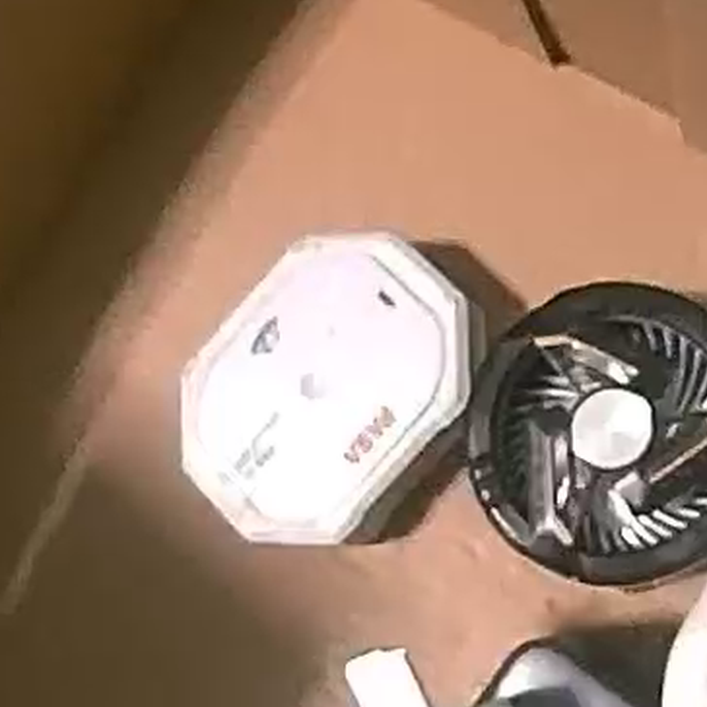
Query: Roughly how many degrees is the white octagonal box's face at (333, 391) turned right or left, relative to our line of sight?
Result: 20 degrees left.
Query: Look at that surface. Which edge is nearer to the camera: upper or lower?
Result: The lower edge.
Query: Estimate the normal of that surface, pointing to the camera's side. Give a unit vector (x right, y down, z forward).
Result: (-0.33, -0.18, -0.93)
